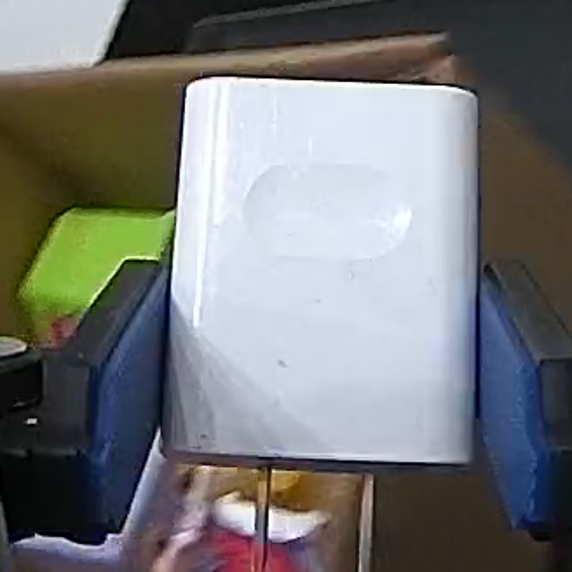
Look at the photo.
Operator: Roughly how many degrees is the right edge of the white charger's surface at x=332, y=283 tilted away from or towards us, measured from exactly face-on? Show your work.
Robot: Normal (right, down, forward): (-0.06, -0.20, -0.98)
Result: towards by 2 degrees
